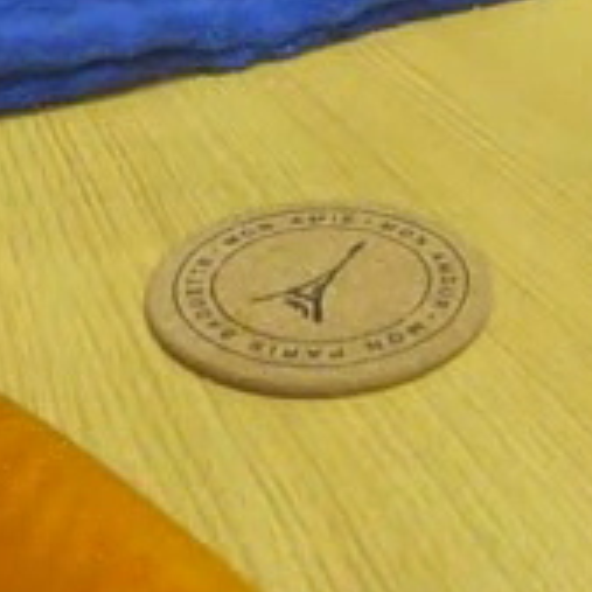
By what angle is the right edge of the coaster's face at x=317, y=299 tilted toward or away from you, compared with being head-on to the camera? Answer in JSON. {"direction": "away", "degrees": 4}
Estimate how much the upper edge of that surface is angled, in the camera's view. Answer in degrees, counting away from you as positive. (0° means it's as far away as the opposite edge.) 53
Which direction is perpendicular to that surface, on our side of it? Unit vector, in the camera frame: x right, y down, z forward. [0.03, -0.80, -0.60]
